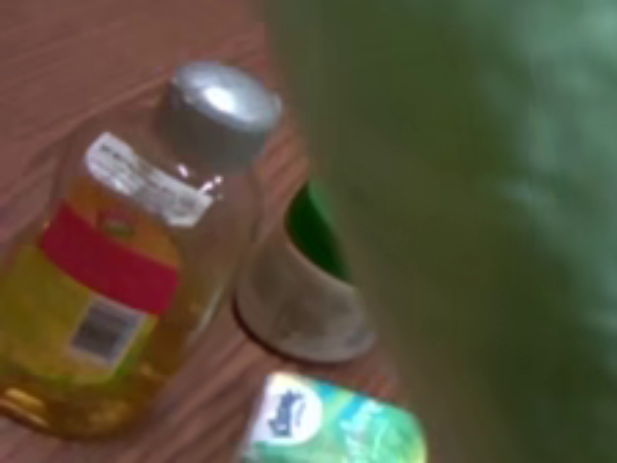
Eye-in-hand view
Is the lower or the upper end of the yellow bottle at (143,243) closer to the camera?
upper
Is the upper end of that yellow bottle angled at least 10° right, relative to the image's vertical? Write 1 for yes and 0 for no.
1
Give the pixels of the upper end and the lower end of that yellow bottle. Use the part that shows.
(222,64) and (57,434)
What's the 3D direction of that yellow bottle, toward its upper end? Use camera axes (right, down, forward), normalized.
(0.36, -0.75, -0.55)
